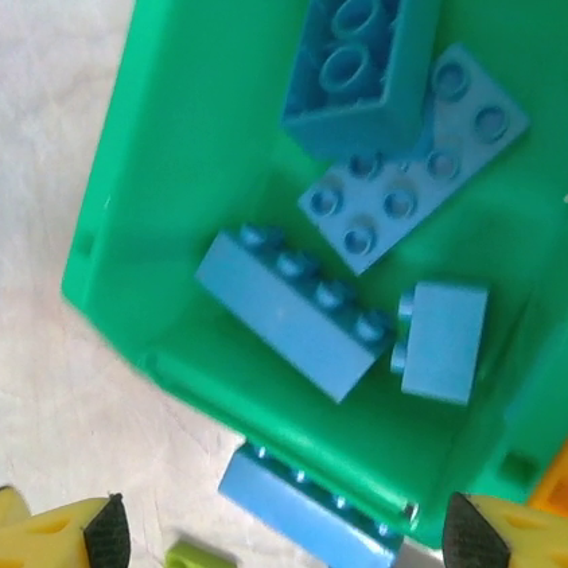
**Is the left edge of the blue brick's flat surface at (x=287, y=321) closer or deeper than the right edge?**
deeper

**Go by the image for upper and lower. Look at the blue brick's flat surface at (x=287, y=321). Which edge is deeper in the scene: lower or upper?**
the lower edge

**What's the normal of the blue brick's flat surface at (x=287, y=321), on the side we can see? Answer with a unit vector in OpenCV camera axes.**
(-0.38, 0.11, -0.92)

